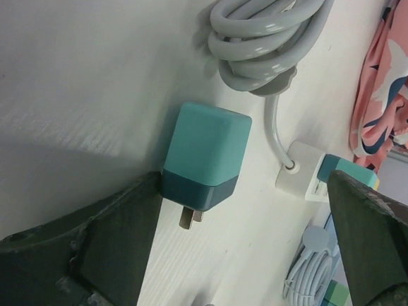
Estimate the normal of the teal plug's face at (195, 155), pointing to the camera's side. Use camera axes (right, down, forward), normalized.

(-0.35, -0.04, -0.94)

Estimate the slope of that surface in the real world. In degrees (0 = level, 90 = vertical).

74 deg

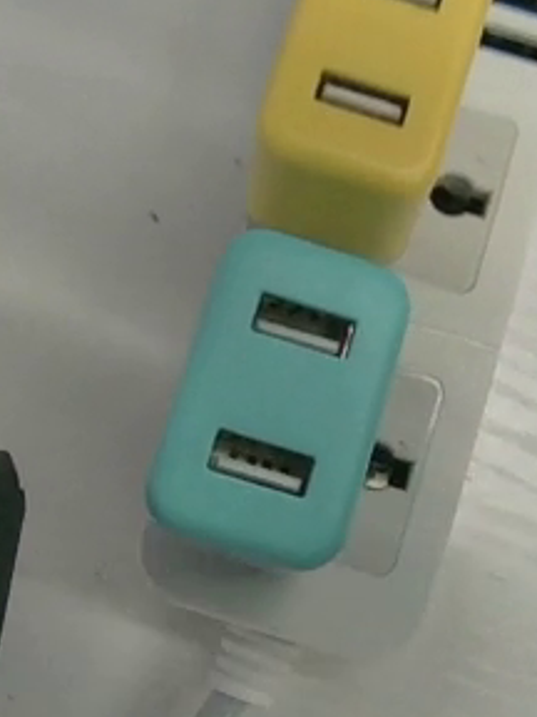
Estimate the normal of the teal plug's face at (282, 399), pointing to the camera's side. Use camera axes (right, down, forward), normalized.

(0.04, -0.18, -0.98)

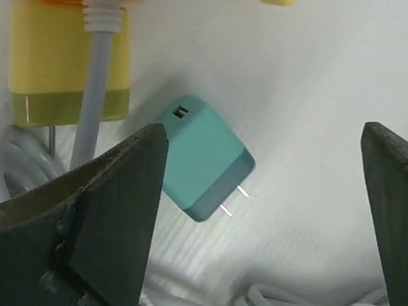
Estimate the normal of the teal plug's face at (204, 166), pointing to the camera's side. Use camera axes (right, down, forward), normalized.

(0.43, 0.25, -0.87)

